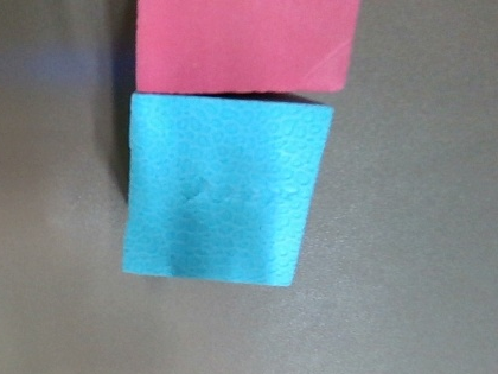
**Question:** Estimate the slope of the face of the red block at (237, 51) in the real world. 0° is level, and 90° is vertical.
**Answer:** 2°

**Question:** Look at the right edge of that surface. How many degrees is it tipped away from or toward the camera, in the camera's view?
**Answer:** away from the camera by 7°

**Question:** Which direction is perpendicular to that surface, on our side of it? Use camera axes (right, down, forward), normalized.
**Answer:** (0.15, 0.26, -0.95)

